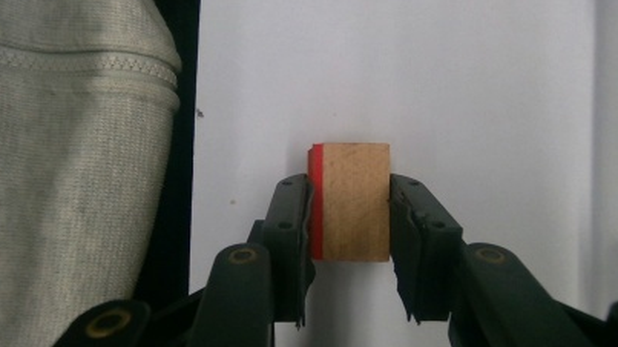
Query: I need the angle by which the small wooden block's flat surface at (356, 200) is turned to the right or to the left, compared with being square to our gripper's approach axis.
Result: Right by 2 degrees
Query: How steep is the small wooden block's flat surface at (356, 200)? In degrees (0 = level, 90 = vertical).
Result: 4 degrees
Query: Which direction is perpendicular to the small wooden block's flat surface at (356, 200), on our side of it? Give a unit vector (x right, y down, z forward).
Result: [0.00, 0.01, -1.00]
